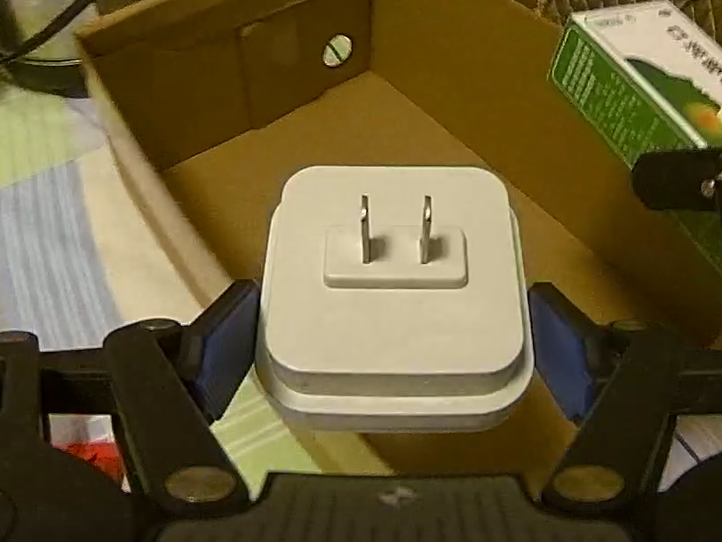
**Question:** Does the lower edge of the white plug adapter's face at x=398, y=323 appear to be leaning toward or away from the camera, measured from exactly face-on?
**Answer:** toward the camera

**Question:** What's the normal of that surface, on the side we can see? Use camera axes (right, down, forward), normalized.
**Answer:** (-0.03, -0.54, -0.84)

